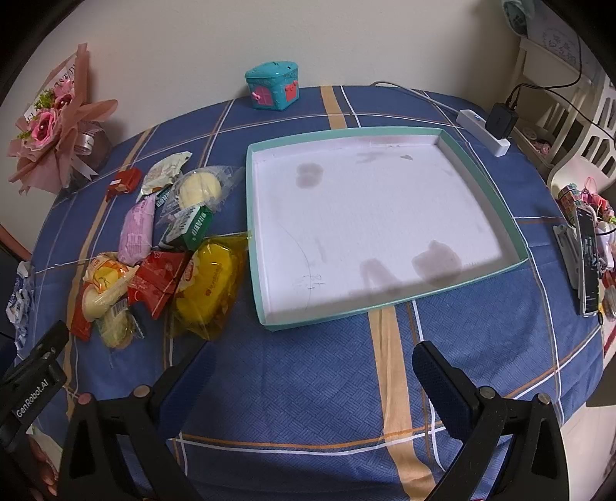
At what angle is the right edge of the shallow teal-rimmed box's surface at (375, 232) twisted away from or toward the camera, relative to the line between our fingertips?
3° toward
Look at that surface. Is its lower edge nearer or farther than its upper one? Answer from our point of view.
nearer
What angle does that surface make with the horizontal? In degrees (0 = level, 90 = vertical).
0°
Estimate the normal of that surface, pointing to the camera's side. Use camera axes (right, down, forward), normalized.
[-0.07, -0.48, -0.87]
